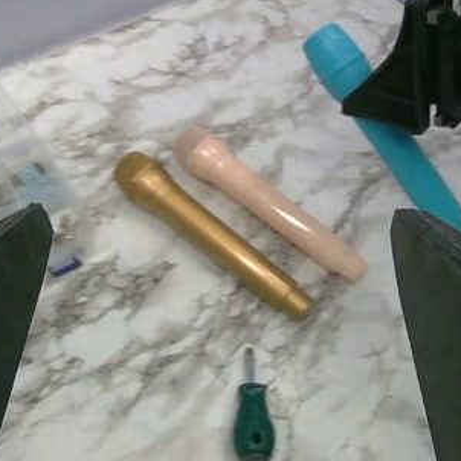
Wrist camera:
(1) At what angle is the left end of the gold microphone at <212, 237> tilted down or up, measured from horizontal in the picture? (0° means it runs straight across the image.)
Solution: 39° up.
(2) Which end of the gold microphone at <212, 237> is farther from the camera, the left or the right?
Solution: Left.
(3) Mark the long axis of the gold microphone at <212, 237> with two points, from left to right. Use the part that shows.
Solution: <119, 162> and <307, 312>
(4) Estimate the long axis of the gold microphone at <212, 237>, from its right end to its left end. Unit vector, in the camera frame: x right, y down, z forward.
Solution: x=-0.77, y=-0.60, z=0.21
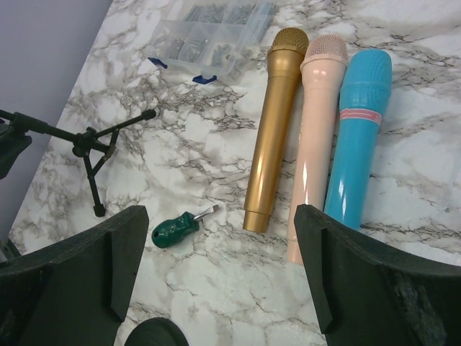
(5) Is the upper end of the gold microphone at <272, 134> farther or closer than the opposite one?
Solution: Farther.
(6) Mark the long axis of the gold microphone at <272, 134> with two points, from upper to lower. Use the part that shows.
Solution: <290, 27> and <255, 231>
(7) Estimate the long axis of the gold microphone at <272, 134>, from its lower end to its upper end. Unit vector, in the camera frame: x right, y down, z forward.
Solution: x=0.19, y=-0.98, z=0.11
